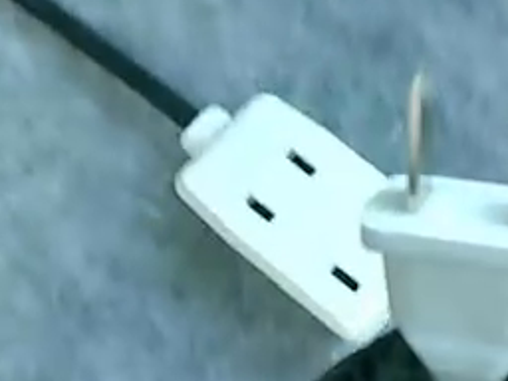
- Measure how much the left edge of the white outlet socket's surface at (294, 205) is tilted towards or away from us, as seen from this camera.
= Away from us by 5 deg
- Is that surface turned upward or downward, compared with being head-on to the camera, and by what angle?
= Upward by 19 deg
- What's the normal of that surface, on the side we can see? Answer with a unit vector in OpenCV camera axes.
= [-0.11, -0.34, -0.94]
